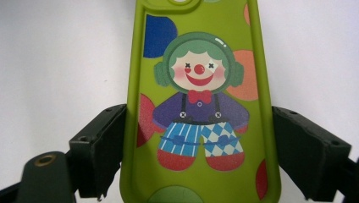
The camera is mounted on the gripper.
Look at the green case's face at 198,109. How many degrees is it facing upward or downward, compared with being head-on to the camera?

15° up

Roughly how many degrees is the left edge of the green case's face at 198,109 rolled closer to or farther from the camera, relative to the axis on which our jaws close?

1° farther

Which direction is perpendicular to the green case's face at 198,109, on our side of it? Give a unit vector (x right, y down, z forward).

[0.00, -0.30, -0.95]

